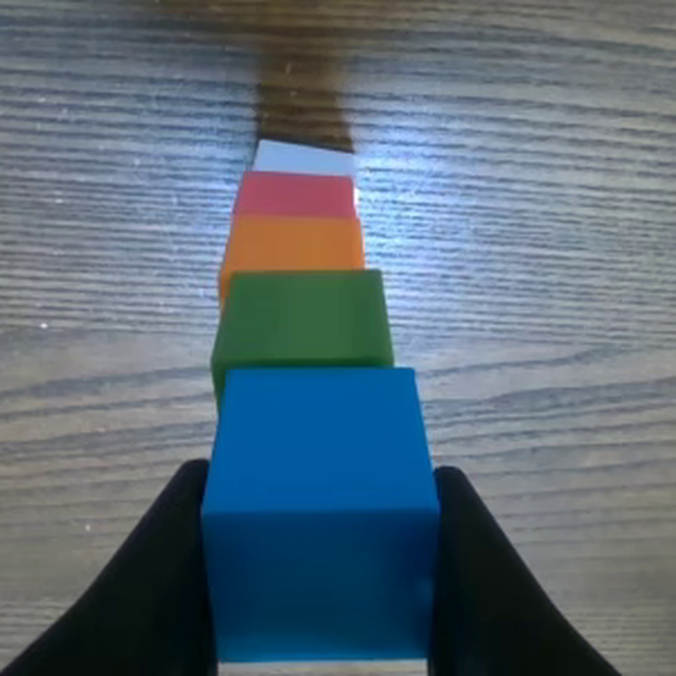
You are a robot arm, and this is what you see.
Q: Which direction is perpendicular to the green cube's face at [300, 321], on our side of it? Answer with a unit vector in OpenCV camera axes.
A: (0.03, -0.76, -0.65)
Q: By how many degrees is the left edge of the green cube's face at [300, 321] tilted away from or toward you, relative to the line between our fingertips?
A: 0°
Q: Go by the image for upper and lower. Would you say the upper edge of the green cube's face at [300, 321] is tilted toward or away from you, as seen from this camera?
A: away
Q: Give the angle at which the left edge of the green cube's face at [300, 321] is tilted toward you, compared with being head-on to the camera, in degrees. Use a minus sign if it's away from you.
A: 0
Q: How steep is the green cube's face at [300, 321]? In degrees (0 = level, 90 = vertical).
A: 82°
